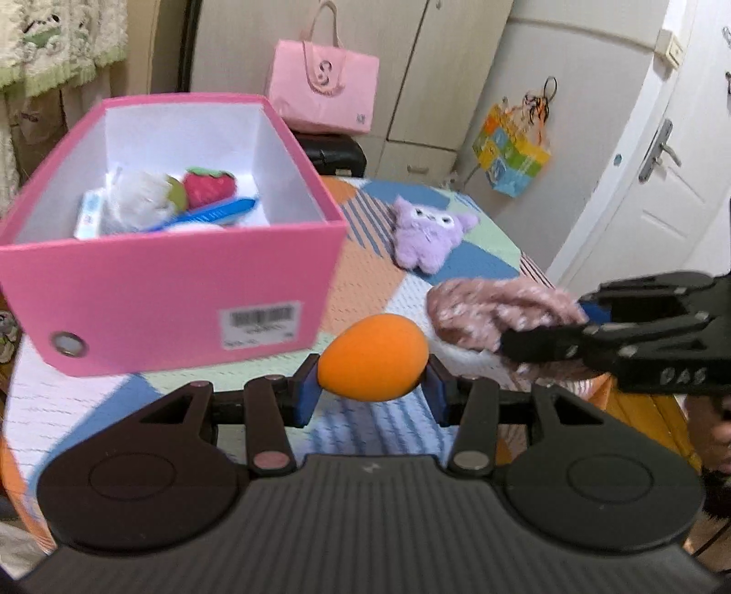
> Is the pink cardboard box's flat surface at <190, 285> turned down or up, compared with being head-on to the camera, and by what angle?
44 degrees down
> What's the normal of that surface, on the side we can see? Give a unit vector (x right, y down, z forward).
[0.39, 0.71, -0.59]
